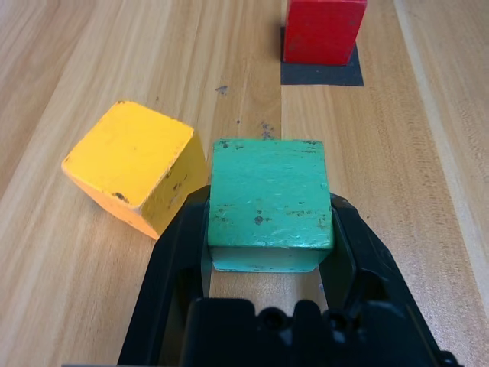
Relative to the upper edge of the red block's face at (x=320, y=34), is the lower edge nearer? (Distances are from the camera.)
No.
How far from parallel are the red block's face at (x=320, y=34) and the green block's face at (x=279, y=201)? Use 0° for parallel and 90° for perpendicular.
88°.
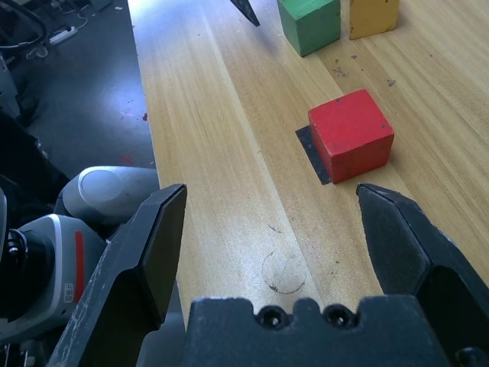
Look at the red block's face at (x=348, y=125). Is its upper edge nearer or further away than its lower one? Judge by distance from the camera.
Further away.
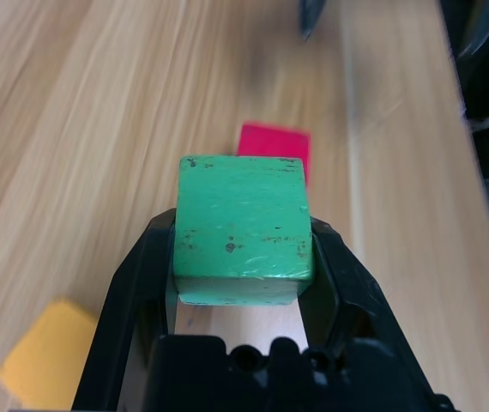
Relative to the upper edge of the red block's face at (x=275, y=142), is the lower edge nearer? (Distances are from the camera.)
Yes.
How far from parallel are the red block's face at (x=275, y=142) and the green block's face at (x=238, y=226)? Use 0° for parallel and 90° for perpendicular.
3°.
